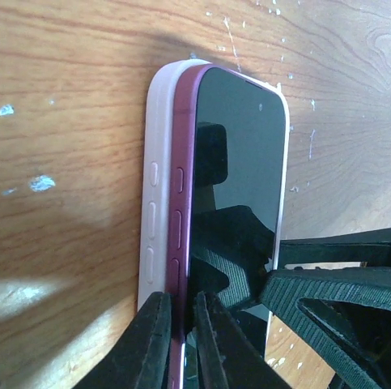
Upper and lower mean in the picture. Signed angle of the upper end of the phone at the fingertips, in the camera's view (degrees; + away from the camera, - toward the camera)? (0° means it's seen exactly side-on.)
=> -6
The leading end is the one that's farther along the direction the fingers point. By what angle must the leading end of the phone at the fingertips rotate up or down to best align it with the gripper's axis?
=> turn it 73 degrees down
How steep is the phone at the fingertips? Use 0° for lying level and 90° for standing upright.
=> 0 degrees
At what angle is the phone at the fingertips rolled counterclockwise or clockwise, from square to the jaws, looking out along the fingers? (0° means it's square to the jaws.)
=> 4 degrees clockwise
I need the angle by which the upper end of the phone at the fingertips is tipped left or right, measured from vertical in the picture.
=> 3 degrees right
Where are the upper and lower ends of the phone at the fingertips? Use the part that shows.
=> (163, 55) and (149, 310)
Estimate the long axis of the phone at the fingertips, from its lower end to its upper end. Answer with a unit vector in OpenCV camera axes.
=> x=0.07, y=-0.99, z=-0.12
